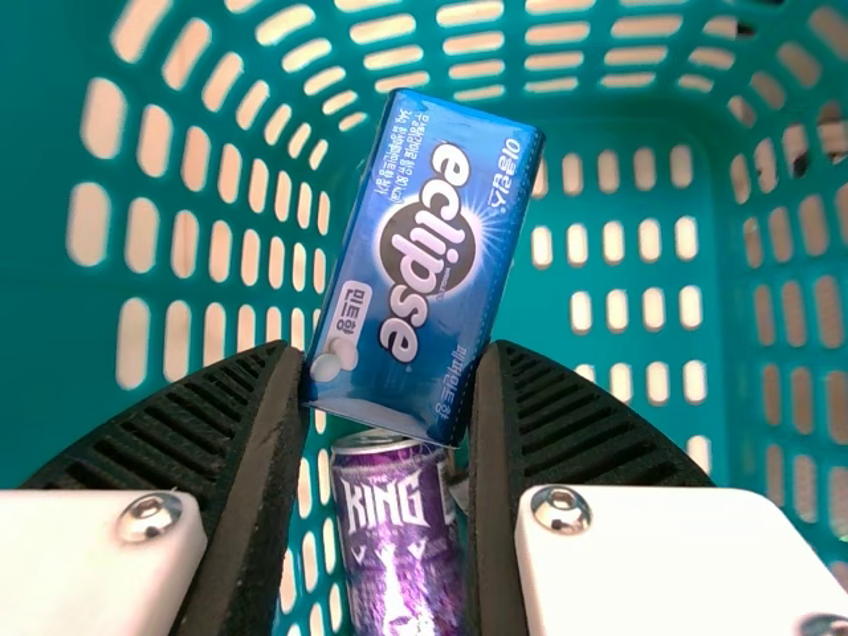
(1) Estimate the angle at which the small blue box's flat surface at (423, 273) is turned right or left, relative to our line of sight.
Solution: right by 2 degrees
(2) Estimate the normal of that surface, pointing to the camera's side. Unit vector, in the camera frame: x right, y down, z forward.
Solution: (0.04, -0.02, -1.00)
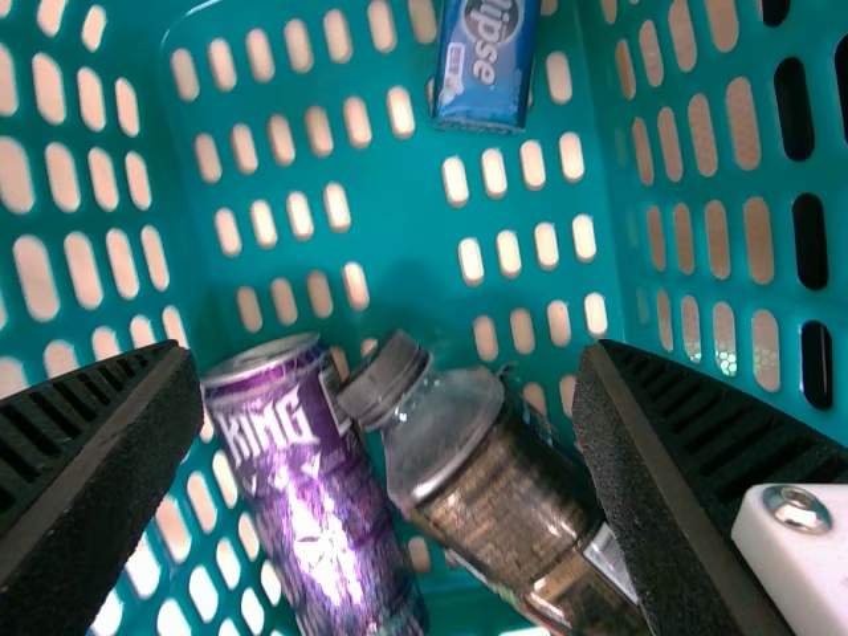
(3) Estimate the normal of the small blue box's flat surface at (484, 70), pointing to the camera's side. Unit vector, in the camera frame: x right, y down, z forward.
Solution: (-0.01, 0.16, -0.99)
